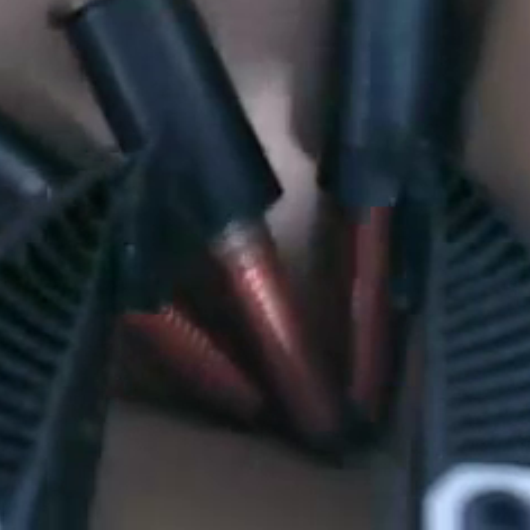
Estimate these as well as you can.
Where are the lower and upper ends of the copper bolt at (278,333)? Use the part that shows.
(326,451) and (233,225)
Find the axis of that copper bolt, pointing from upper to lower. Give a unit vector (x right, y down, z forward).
x=0.36, y=0.85, z=0.38
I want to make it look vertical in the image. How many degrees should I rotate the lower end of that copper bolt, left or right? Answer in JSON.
{"turn": "left", "degrees": 22}
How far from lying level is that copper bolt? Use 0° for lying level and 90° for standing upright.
10°
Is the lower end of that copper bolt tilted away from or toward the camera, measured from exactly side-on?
Away
